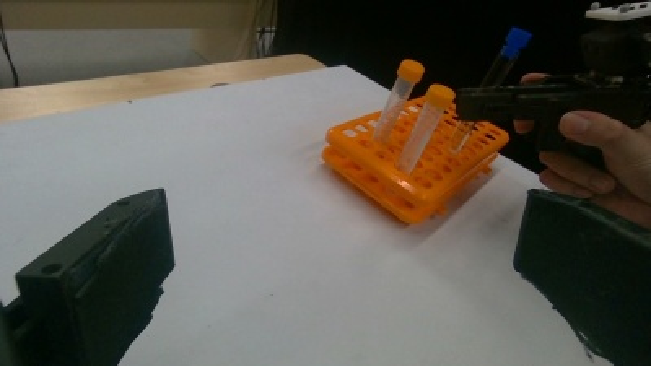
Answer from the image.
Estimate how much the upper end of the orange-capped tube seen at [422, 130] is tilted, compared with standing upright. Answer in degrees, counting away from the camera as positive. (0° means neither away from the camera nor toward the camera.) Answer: -3
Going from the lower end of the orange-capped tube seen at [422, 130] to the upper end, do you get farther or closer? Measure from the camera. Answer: Closer
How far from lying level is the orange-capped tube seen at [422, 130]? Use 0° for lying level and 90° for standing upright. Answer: 87 degrees
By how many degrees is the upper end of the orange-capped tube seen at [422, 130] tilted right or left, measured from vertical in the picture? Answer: Right by 27 degrees
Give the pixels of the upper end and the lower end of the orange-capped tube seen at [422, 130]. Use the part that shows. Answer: [445, 86] and [402, 171]
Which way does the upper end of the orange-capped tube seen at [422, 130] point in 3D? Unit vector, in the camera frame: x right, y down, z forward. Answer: [0.24, -0.73, -0.64]
